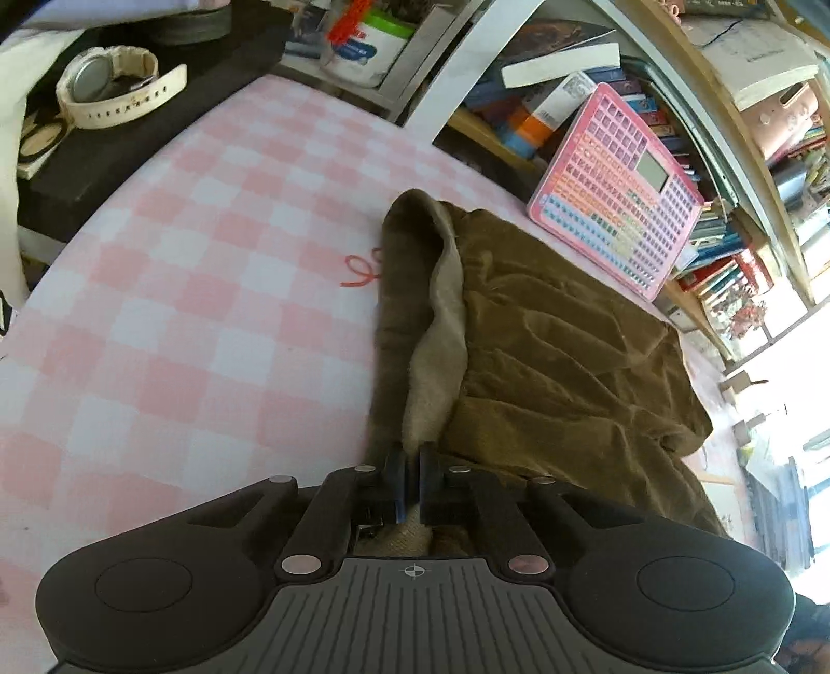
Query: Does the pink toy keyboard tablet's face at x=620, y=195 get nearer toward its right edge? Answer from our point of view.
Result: Nope
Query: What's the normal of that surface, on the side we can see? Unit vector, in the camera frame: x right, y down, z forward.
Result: x=0.27, y=0.49, z=-0.83
